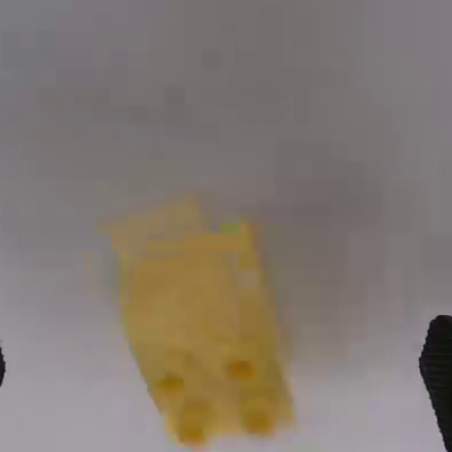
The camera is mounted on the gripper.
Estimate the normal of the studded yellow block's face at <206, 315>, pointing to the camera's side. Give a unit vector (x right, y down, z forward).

(-0.03, 0.46, -0.89)

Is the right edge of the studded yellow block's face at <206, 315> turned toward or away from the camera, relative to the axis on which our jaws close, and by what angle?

Toward by 3 deg

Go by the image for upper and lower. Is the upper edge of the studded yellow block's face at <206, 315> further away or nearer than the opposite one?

Nearer

